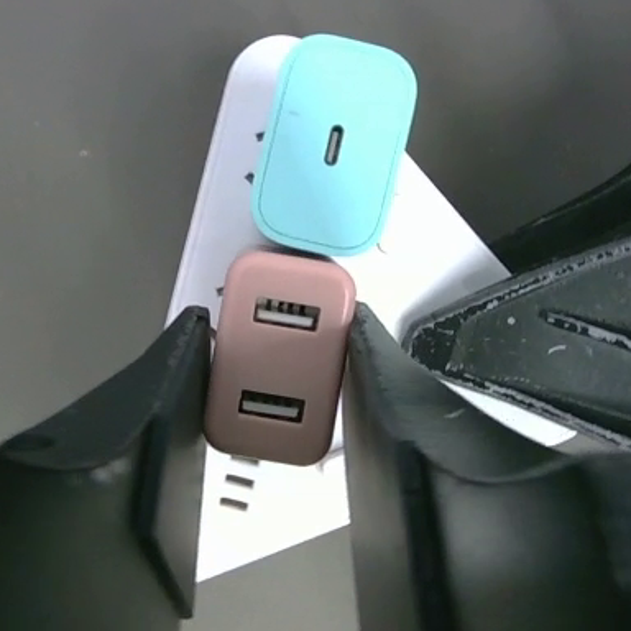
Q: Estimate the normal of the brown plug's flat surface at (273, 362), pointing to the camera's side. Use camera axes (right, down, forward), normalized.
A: (0.03, 0.10, -0.99)
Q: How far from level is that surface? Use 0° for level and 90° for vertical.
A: 14°.
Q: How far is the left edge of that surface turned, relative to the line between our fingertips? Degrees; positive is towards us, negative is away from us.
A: -1
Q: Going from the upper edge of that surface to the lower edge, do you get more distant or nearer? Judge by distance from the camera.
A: More distant.
